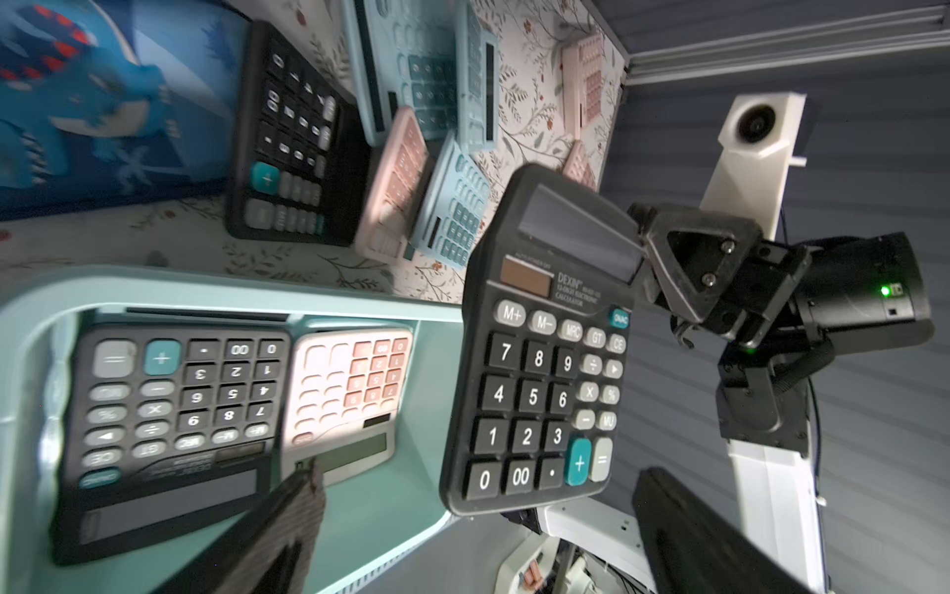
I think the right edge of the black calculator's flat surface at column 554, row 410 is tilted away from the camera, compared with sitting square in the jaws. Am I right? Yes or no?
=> yes
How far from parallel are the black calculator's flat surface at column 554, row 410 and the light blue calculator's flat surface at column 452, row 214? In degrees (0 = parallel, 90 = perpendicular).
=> 33 degrees
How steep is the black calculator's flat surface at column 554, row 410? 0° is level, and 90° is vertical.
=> 18 degrees
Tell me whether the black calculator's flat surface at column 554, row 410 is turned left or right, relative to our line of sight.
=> right
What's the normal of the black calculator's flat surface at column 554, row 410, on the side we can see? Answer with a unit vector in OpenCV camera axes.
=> (0.57, 0.05, -0.82)
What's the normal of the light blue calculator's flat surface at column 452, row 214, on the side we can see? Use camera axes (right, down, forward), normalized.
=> (0.85, 0.33, -0.41)
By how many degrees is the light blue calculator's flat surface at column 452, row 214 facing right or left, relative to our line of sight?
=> 57 degrees right
